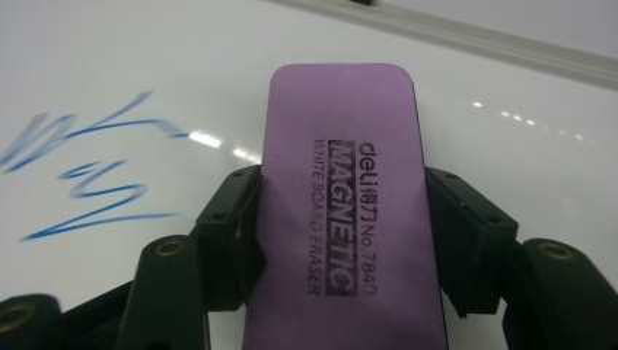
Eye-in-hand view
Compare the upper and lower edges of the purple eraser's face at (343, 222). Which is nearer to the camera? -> the lower edge
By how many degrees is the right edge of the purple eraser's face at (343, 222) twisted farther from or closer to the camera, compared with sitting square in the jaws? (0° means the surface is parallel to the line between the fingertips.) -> 3 degrees closer to the camera
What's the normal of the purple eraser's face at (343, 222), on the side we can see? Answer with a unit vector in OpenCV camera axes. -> x=-0.05, y=-0.35, z=-0.94
